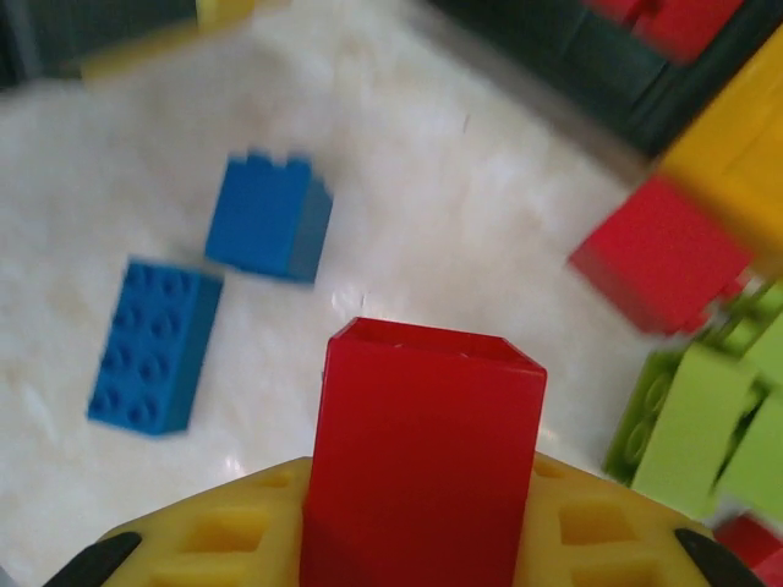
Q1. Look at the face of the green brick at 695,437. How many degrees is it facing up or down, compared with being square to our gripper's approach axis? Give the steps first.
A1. Normal (right, down, forward): x=-0.18, y=-0.16, z=-0.97
Fingers: x=0.00, y=-0.43, z=0.91
Result: Up by 35°

